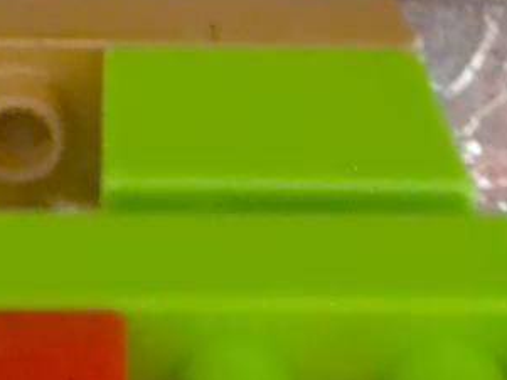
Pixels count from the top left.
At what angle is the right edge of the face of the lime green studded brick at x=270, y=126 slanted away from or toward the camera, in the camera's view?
7° away
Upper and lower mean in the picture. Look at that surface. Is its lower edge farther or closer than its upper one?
closer
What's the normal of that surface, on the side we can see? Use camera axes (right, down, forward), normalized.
x=0.07, y=-0.74, z=-0.66
